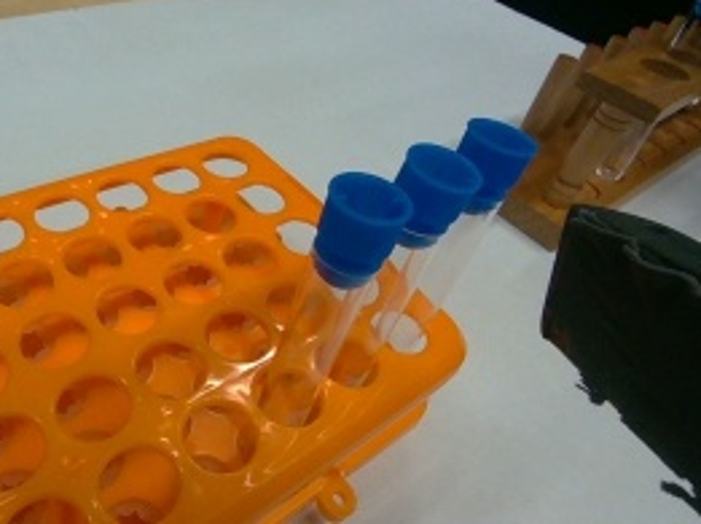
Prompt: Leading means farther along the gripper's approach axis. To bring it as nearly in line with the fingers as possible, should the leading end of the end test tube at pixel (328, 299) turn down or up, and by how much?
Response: turn it up by 65°

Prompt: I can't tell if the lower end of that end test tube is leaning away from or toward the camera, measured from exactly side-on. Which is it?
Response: away from the camera

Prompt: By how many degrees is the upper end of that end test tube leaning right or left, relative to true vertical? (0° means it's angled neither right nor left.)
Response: left by 1°

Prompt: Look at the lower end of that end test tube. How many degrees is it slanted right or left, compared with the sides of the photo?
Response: left by 22°

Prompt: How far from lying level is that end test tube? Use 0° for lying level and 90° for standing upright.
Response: 87°

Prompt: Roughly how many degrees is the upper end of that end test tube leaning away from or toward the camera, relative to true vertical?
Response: toward the camera by 3°

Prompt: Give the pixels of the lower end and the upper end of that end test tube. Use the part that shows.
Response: (277, 423) and (377, 178)

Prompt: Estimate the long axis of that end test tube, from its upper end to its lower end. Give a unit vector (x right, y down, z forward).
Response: x=-0.28, y=0.66, z=0.70

